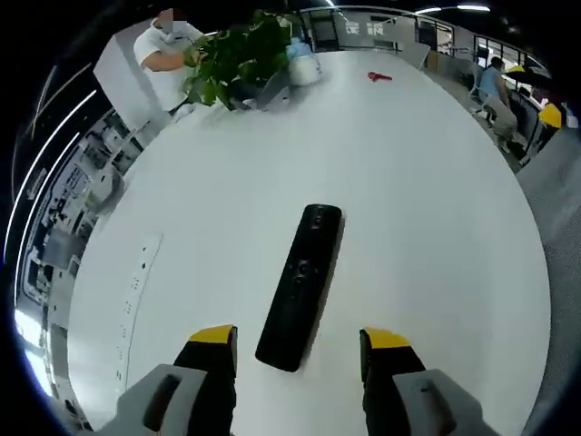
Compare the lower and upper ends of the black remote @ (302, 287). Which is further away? The upper end
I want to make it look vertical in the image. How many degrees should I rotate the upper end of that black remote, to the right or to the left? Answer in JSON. {"turn": "left", "degrees": 18}
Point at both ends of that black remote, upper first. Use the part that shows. (328, 204) and (274, 367)
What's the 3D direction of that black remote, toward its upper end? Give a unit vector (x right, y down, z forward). x=0.33, y=-0.82, z=0.46
